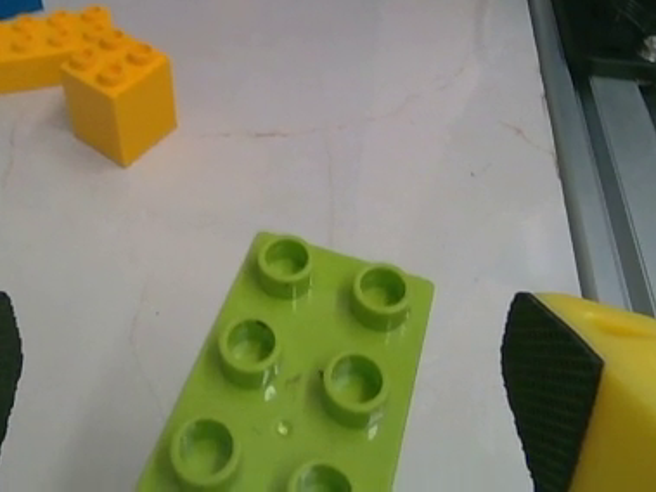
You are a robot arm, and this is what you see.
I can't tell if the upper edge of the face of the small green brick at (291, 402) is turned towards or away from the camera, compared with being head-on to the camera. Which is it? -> Away from the camera
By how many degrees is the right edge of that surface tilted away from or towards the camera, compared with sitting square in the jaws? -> 0 deg
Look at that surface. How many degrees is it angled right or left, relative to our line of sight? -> 2 deg right
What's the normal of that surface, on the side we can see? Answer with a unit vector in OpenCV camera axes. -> [0.07, -0.61, -0.79]
